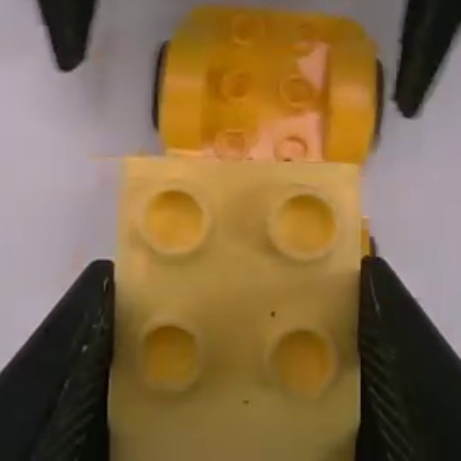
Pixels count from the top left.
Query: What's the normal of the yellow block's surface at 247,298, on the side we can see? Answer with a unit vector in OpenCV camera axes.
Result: [-0.01, 0.08, -1.00]
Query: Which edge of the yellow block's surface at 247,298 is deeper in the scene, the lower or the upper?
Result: Lower
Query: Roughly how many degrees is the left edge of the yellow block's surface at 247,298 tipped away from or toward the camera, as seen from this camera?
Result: 1° toward
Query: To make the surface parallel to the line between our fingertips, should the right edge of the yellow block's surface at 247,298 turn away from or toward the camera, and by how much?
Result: Turn it 1° away from the camera
